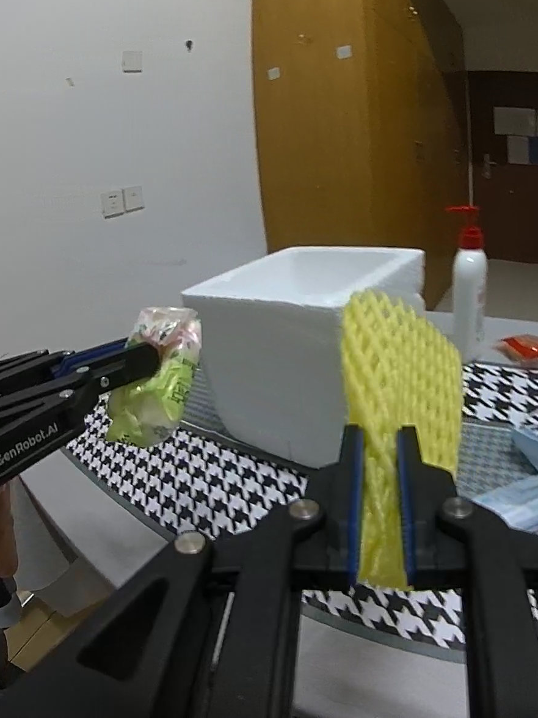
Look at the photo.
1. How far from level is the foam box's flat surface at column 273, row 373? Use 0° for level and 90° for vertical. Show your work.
Normal (right, down, forward): [-0.62, 0.45, -0.64]
Up: [-0.19, -0.87, -0.45]
Result: 89°
